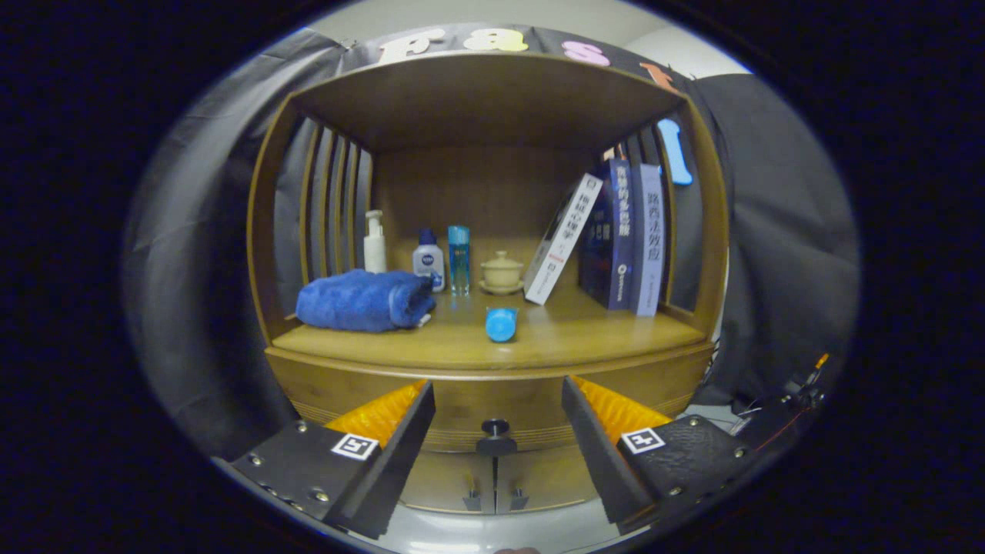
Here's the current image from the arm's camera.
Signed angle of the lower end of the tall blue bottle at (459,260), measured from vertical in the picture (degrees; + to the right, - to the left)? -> 2
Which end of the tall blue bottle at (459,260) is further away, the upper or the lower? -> Lower
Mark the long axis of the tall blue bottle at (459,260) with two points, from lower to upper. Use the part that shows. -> (461,295) and (458,225)
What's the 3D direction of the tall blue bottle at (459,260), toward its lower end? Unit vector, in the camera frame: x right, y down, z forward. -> (0.00, 0.97, 0.26)
